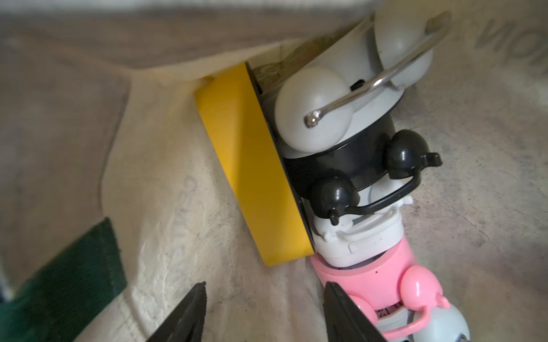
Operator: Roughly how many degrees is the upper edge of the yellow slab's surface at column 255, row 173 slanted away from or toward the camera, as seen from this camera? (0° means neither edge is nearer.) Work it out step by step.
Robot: Normal (right, down, forward): [-0.10, 0.27, -0.96]
Result: toward the camera by 17°
